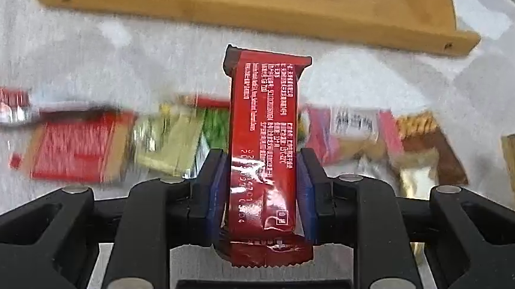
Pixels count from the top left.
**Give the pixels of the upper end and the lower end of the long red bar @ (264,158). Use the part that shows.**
(265,49) and (263,267)

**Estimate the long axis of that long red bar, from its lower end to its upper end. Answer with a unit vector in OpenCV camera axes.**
x=0.02, y=-0.89, z=0.45

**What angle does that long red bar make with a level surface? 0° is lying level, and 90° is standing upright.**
8 degrees

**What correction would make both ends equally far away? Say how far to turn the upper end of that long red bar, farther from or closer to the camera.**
Turn it closer to the camera by 27 degrees

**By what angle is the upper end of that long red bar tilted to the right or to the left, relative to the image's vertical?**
To the right by 1 degree

